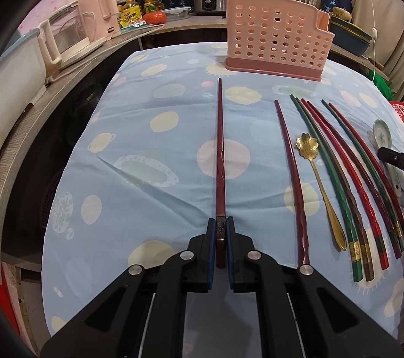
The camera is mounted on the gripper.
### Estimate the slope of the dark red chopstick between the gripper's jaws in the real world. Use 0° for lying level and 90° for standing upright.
1 degree

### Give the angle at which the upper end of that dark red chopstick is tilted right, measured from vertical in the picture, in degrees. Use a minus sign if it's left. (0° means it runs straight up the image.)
0

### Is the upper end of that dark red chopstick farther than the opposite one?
yes

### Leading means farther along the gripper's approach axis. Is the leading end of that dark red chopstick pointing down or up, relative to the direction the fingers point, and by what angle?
45 degrees up

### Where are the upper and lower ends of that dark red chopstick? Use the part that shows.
x=219, y=78 and x=220, y=268

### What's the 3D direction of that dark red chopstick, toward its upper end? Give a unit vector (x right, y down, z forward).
(0.05, -0.87, 0.49)

